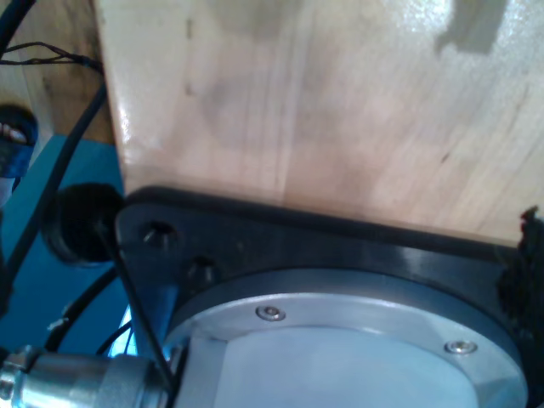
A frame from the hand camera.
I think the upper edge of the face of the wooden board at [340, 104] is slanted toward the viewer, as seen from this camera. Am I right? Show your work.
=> Normal (right, down, forward): x=-0.12, y=0.73, z=-0.68
Result: yes
